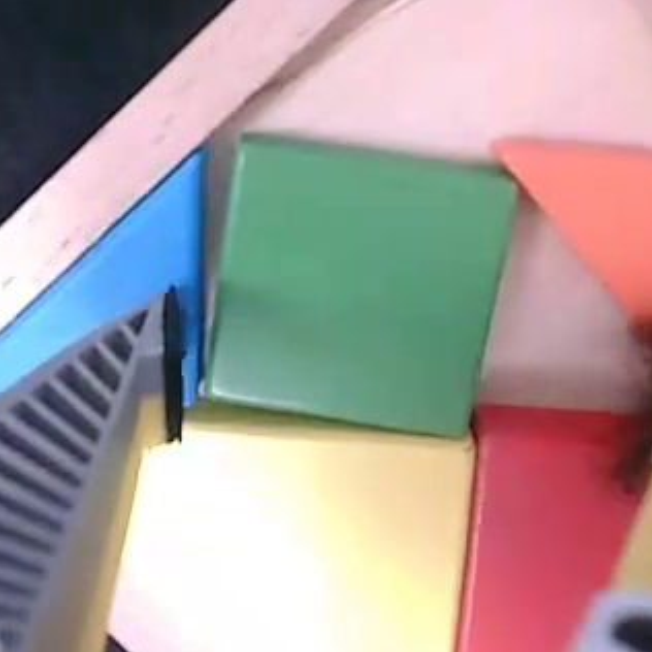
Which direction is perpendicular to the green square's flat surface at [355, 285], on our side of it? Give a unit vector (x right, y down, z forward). [0.02, 0.39, -0.92]
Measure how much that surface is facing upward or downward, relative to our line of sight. down by 21 degrees
